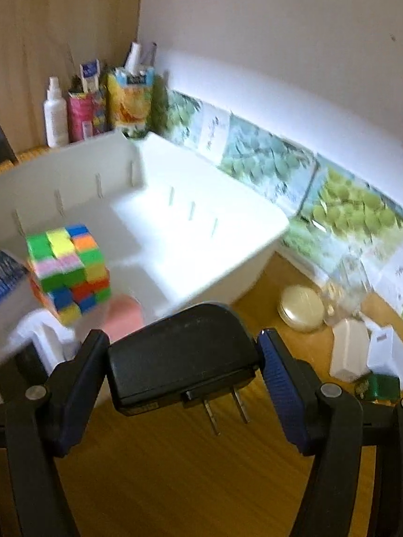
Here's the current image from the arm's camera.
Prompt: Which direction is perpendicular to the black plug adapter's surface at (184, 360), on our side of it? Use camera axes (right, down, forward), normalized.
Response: x=0.05, y=-0.56, z=-0.83

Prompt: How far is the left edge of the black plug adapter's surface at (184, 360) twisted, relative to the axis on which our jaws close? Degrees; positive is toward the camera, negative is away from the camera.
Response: 0

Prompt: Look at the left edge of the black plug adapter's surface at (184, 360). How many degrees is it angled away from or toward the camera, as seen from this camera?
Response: 0°

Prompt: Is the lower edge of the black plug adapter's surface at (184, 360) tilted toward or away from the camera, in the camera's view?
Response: toward

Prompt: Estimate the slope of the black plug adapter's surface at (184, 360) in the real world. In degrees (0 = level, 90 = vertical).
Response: 9°

